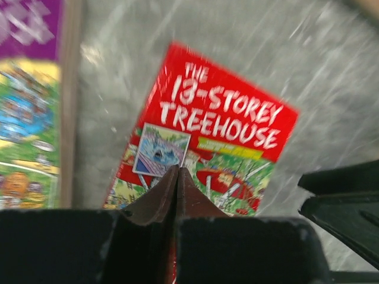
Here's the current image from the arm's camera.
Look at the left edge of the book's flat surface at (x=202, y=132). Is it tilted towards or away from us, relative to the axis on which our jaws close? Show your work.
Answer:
Normal (right, down, forward): (0.30, 0.17, -0.94)
Line between the fingertips: (1.00, 0.01, 0.00)
Result: towards
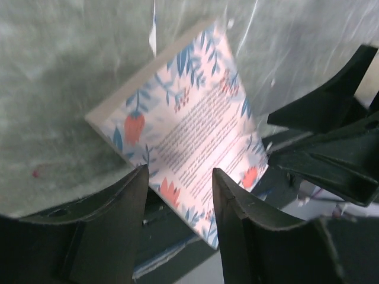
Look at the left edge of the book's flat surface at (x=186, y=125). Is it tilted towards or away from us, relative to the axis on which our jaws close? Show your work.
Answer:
Normal (right, down, forward): (0.64, 0.27, -0.71)
Line between the fingertips: (1.00, 0.01, 0.00)
Result: towards
